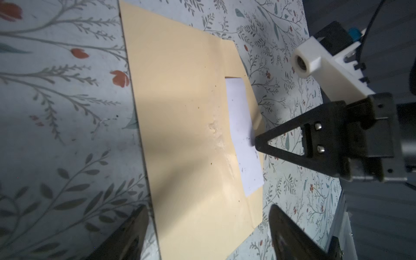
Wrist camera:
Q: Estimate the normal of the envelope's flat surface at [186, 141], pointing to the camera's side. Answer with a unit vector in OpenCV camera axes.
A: (0.63, -0.12, -0.77)
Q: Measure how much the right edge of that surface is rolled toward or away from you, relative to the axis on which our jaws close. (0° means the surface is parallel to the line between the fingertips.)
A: Away from me by 38 deg
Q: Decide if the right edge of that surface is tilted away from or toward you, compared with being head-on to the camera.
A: Away from me
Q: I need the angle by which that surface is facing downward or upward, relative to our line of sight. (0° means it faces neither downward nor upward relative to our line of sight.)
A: Upward by 5 deg
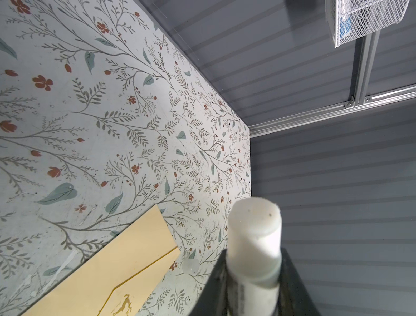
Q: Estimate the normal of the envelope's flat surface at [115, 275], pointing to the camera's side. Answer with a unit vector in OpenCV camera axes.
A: (0.80, -0.17, -0.58)
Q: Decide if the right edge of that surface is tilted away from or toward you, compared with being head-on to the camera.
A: Away from me
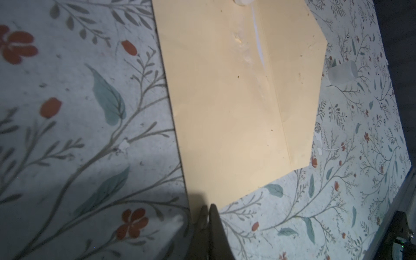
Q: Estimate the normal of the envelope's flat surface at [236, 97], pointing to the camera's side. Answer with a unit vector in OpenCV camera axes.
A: (0.46, -0.10, -0.88)
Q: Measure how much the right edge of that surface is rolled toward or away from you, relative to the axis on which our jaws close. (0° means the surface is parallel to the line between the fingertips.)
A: Away from me by 27 deg
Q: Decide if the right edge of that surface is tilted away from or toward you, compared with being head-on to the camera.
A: Away from me
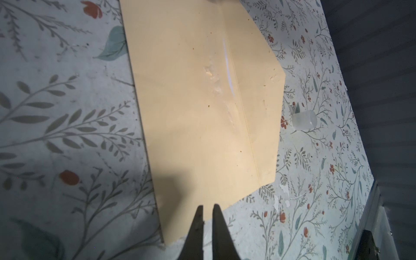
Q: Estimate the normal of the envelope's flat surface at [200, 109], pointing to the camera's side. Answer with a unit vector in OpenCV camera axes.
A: (0.52, -0.18, -0.83)
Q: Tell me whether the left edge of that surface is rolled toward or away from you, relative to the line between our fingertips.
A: Toward me
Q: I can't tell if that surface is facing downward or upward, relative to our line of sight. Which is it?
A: Upward
